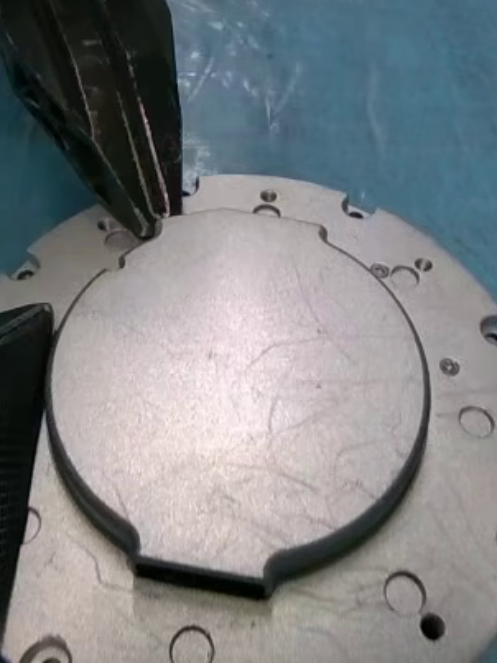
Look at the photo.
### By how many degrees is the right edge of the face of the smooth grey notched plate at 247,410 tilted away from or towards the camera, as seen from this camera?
Away by 2 degrees

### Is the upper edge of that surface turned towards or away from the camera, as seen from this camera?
Away

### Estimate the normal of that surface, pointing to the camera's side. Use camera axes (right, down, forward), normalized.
x=0.03, y=-0.59, z=-0.81

